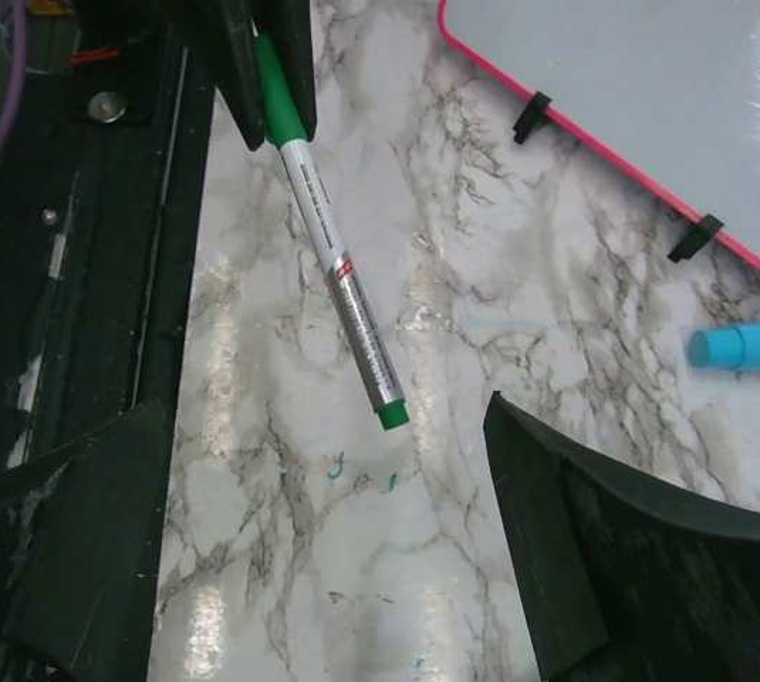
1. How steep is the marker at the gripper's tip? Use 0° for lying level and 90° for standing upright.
9°
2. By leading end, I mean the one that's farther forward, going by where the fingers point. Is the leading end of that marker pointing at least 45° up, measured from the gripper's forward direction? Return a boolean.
False
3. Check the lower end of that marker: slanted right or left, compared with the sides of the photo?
Right
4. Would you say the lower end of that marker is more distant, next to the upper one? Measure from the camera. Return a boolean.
False
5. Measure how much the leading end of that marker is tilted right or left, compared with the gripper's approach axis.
Left by 22°
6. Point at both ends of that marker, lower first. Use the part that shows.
x=395, y=427 and x=254, y=38
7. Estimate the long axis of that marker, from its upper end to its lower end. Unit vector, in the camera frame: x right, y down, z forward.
x=0.34, y=0.93, z=-0.12
